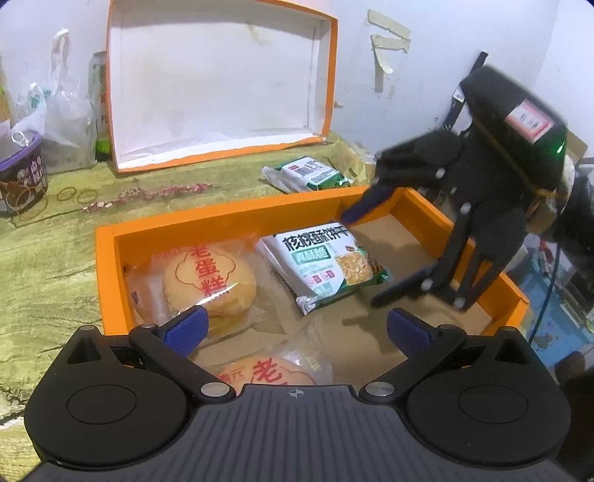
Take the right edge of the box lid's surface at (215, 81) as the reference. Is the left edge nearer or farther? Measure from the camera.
nearer

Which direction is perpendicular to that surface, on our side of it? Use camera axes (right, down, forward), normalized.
x=0.65, y=0.46, z=-0.61

